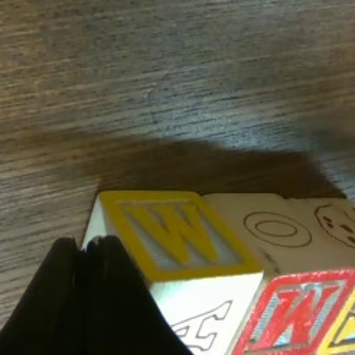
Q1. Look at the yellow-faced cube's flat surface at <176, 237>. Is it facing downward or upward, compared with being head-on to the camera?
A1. up

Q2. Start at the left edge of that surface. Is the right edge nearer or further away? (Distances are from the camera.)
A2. further away

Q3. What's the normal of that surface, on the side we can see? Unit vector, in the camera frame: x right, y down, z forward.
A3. x=0.27, y=-0.83, z=-0.48

